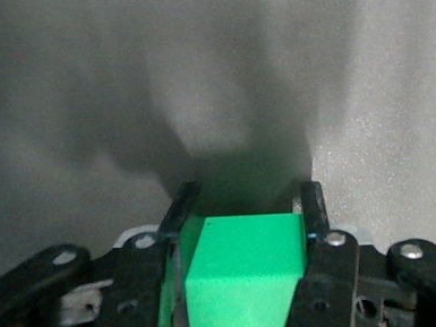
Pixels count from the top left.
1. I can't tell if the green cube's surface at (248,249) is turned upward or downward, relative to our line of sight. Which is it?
upward
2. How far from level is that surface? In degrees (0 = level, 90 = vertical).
87°
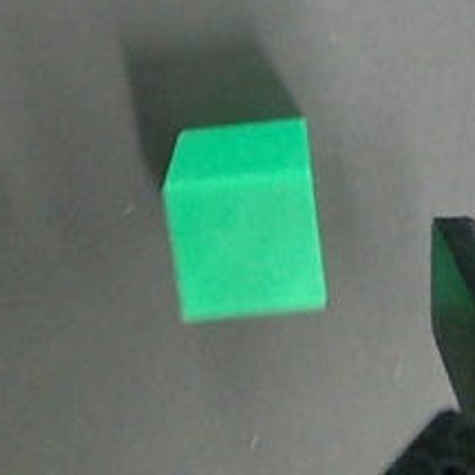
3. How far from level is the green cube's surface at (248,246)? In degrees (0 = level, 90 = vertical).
5°
